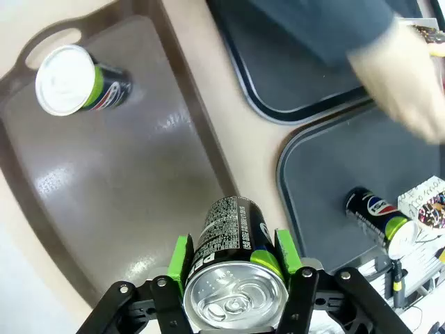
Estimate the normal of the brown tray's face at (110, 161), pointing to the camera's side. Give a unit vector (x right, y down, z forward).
(0.10, 0.27, -0.96)
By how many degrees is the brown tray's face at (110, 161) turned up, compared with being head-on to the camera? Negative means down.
-16
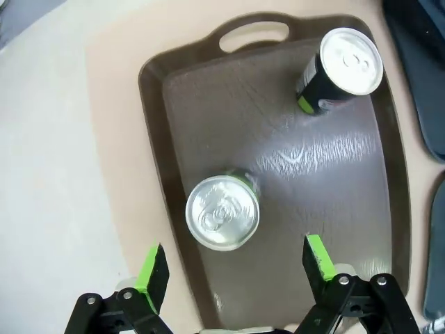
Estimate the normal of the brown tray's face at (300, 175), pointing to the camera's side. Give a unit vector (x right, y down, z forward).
(-0.12, 0.07, -0.99)
